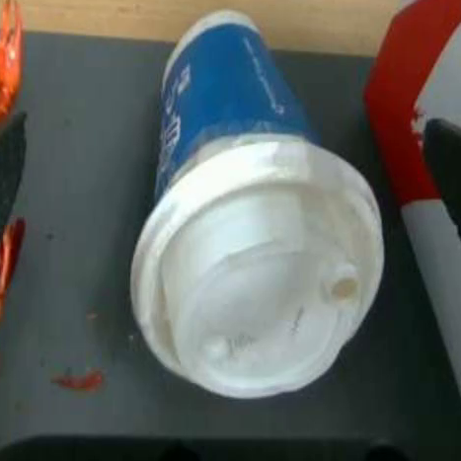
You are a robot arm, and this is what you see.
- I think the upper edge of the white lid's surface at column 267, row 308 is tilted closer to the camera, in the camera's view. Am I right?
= Yes.
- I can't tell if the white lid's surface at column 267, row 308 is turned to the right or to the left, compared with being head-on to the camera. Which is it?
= To the right.
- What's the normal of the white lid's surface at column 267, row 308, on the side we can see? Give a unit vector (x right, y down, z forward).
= x=0.17, y=0.68, z=-0.71
